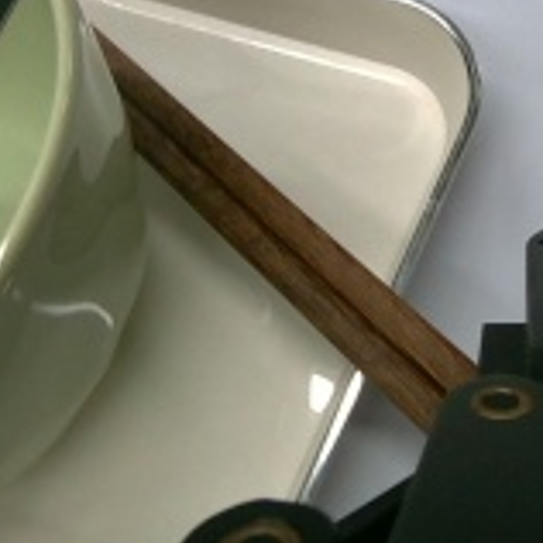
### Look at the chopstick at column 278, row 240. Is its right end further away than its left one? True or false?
False.

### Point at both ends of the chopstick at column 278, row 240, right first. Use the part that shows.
column 450, row 404 and column 81, row 51

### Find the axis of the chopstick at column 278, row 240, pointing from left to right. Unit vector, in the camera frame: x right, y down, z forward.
[0.57, 0.60, -0.56]

